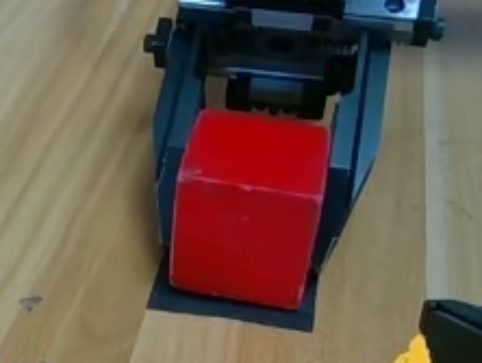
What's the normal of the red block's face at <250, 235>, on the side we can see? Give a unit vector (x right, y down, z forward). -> (-0.12, 0.52, -0.85)
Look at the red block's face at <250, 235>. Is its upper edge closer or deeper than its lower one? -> closer
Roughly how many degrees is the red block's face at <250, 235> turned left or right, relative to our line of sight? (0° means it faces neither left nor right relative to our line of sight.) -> left by 8°
